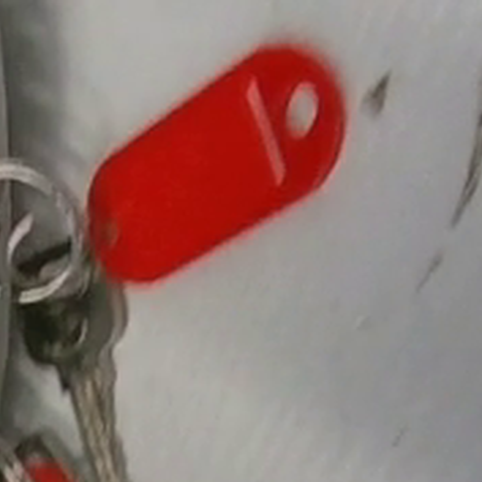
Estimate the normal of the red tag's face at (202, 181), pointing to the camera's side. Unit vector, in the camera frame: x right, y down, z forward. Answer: (-0.56, 0.10, -0.83)
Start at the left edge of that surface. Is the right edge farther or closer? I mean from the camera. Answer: closer
